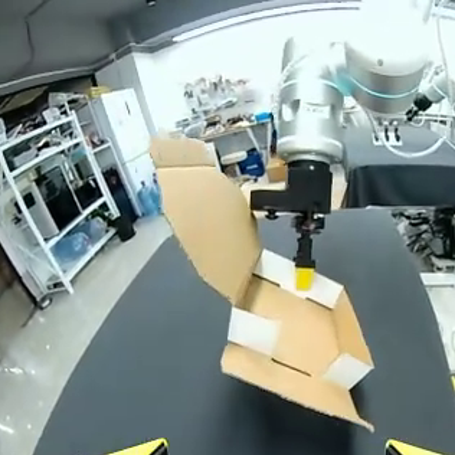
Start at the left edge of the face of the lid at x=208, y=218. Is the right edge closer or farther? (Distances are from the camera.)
Farther.
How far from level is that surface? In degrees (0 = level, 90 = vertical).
77 degrees.
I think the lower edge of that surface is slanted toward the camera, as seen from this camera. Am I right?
Yes.
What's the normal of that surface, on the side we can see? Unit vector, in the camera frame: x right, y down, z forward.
(0.85, -0.38, -0.35)
